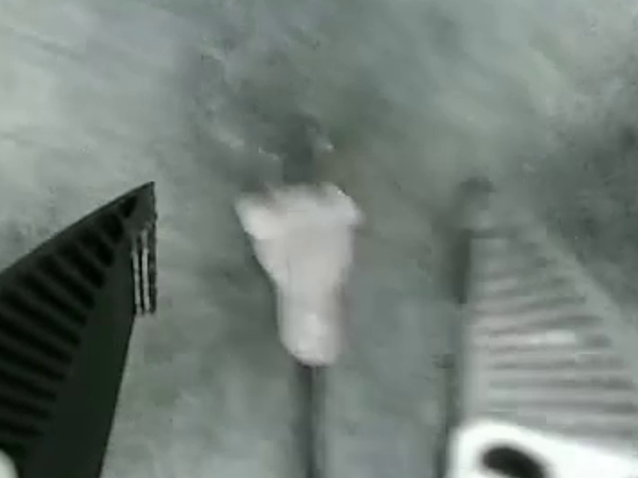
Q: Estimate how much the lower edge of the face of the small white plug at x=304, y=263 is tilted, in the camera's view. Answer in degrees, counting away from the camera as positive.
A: 31
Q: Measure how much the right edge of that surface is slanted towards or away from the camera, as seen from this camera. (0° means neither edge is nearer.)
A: away by 2°
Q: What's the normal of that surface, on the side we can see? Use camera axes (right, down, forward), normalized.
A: x=0.05, y=0.49, z=-0.87
